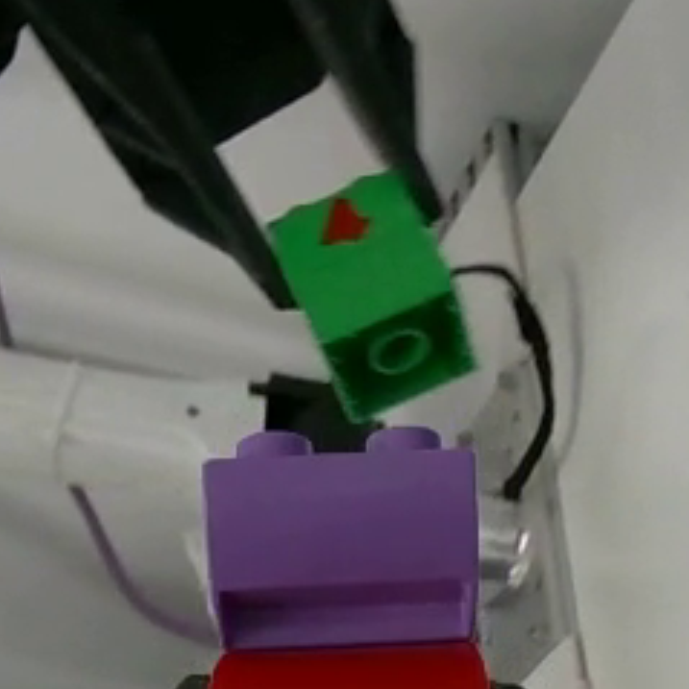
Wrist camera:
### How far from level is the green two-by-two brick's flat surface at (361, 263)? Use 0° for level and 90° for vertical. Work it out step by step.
Normal (right, down, forward): (-0.26, -0.56, -0.78)
Up: (-0.94, -0.24, -0.24)
Result: 55 degrees.

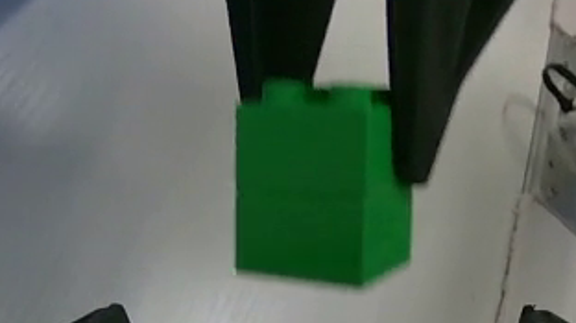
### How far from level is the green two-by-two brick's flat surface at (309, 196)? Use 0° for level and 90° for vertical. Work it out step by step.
Normal (right, down, forward): (-0.41, 0.06, -0.91)
Up: (0.56, -0.35, -0.75)
Result: 65 degrees.

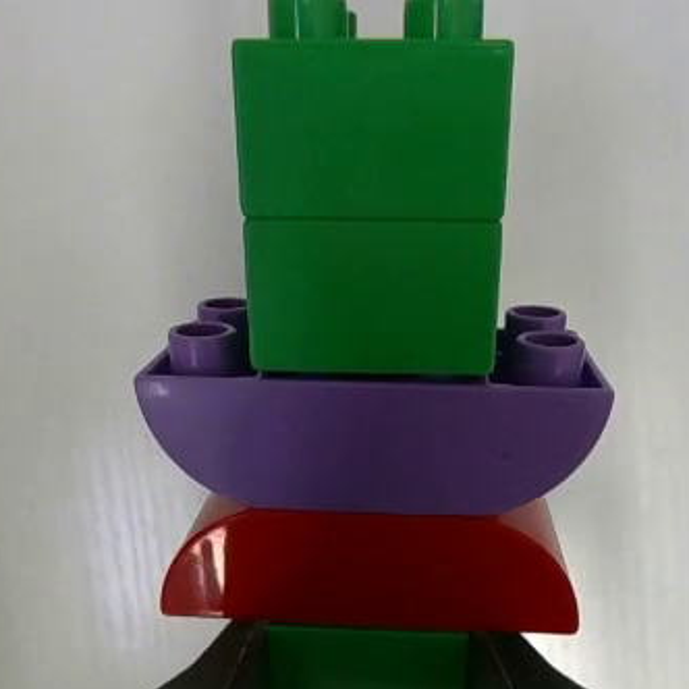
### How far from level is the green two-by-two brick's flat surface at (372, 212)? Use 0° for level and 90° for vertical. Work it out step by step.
Normal (right, down, forward): (-0.11, 0.22, -0.97)
Up: (-0.09, -0.03, -1.00)
Result: 14 degrees.

